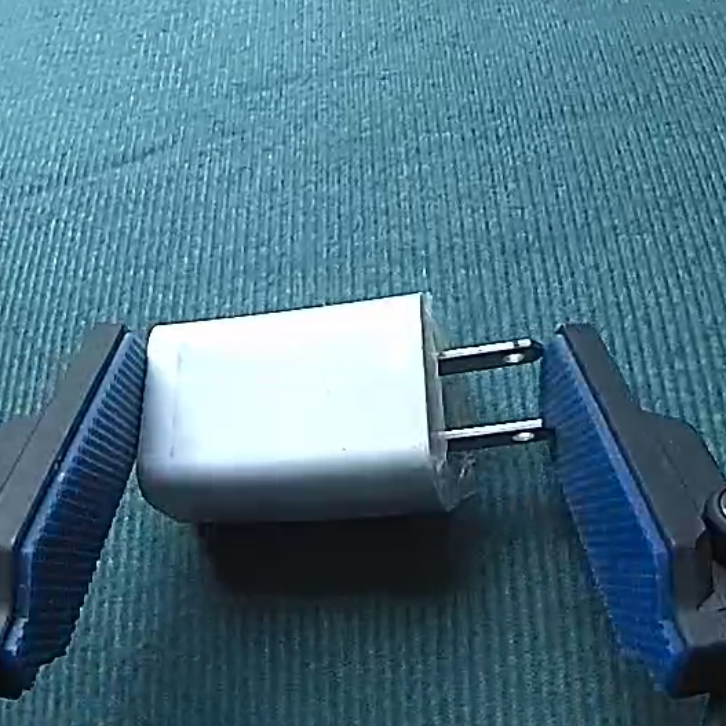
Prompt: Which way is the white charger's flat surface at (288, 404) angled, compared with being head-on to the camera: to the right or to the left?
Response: left

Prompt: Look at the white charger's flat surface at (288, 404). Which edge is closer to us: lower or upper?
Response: lower

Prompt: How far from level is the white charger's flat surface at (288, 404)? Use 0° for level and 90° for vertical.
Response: 6°

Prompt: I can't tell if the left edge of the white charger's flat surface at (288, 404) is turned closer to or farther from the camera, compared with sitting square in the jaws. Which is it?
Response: farther

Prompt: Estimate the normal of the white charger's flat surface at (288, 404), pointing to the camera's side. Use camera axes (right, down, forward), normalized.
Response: x=-0.20, y=-0.30, z=-0.93

